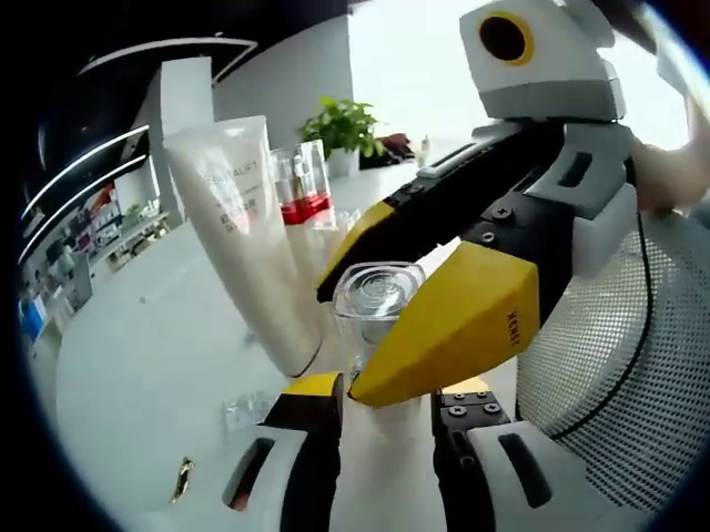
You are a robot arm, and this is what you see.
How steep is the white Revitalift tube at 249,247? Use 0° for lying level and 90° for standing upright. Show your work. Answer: Ends: upper 217,117; lower 307,370
Axis, lower to upper (right, down, forward): [-0.20, -0.88, -0.43]
Up: [-0.14, -0.84, -0.52]
Result: 84°
